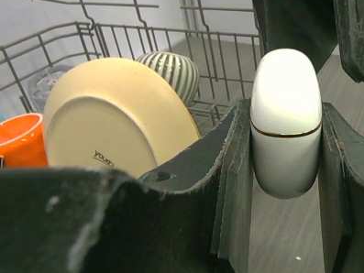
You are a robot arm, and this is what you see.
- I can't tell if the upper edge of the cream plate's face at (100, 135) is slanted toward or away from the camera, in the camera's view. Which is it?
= Toward
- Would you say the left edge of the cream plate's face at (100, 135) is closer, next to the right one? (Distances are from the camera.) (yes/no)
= No
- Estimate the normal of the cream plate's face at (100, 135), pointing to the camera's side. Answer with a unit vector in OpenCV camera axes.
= x=-0.57, y=0.36, z=-0.74
